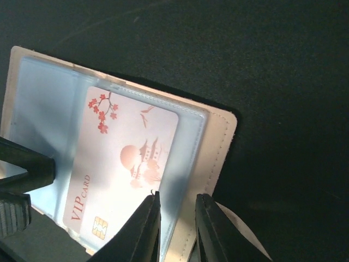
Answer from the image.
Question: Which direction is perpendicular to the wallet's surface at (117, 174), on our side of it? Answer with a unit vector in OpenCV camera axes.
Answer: x=-0.38, y=0.03, z=-0.92

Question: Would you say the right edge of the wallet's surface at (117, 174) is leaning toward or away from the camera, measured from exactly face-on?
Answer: toward the camera

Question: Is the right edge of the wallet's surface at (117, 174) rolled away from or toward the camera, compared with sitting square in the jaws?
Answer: toward the camera

